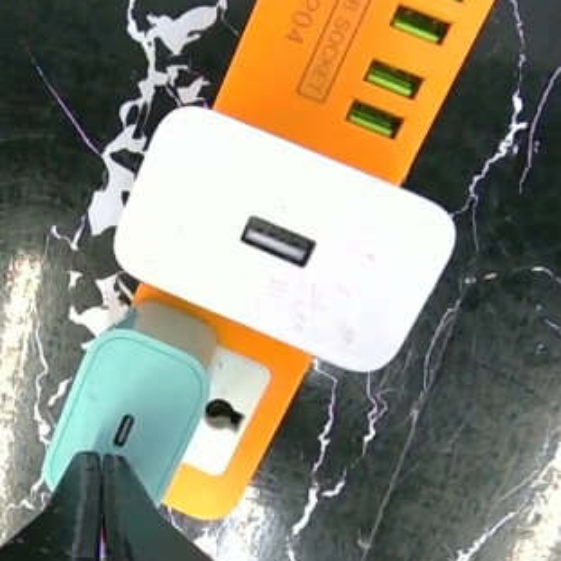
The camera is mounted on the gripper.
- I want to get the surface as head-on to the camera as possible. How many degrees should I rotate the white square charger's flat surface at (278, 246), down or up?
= Turn it 5 degrees up.
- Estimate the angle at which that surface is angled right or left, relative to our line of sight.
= 1 degree right.
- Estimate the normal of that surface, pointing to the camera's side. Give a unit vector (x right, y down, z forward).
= x=0.02, y=0.13, z=-0.99
